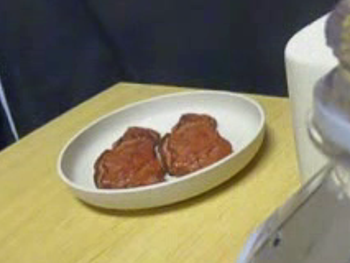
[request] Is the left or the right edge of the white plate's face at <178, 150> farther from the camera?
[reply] The left edge
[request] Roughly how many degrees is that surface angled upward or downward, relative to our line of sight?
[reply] 58 deg upward
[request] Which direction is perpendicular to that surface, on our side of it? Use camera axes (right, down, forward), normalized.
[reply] (-0.29, -0.83, -0.47)
